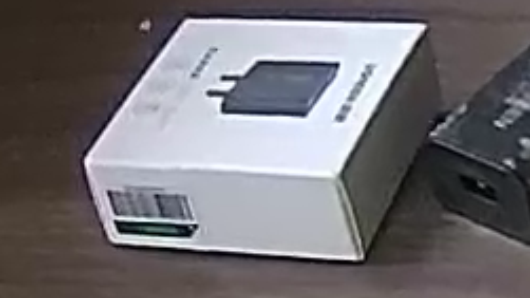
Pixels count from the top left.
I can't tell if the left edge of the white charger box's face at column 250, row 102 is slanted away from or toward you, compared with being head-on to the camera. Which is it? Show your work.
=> Normal (right, down, forward): x=-0.28, y=-0.77, z=-0.57
Result: away
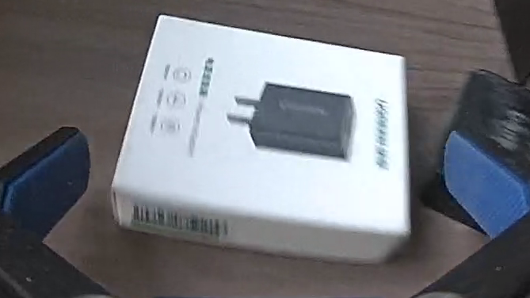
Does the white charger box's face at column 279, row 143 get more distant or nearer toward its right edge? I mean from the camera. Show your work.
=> Normal (right, down, forward): x=0.13, y=-0.44, z=-0.89
Result: more distant
